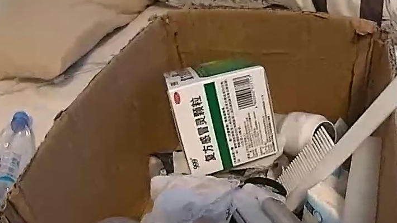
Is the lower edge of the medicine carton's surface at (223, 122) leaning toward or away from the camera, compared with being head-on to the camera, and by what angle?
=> away by 17°
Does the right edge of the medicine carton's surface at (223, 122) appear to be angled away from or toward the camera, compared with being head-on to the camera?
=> away
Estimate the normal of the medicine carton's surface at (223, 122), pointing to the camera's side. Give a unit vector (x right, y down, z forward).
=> [0.14, 0.25, -0.96]
